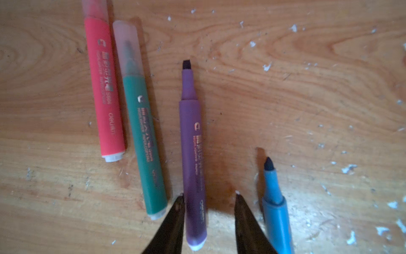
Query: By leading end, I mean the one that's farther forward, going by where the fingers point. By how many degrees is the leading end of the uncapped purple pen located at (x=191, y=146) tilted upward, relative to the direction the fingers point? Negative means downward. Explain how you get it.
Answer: Ends: upper (x=186, y=59); lower (x=197, y=250)
Axis, lower to upper (right, down, forward): x=-0.06, y=-1.00, z=-0.04
Fingers: x=0.01, y=-0.47, z=0.88
Result: 64
